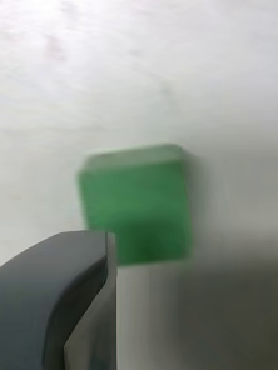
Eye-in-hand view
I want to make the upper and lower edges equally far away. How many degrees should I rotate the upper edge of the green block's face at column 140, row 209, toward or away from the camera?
turn it 17 degrees away from the camera
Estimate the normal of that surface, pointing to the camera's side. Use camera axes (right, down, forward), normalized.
(0.02, 0.24, -0.97)
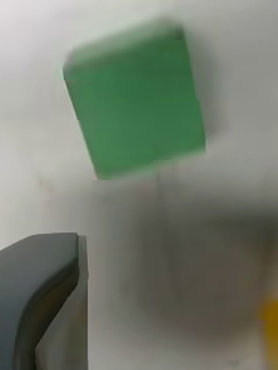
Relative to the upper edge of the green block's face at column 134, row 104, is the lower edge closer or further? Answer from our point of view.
further
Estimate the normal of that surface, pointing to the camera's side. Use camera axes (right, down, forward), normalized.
(0.11, 0.38, -0.92)
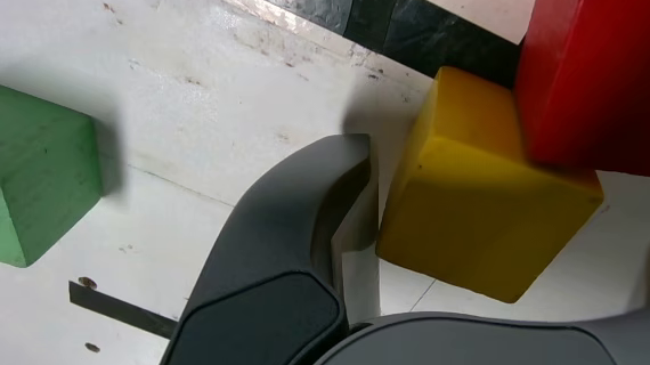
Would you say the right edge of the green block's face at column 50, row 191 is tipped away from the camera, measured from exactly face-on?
yes
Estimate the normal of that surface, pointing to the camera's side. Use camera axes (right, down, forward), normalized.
(0.95, 0.30, -0.08)
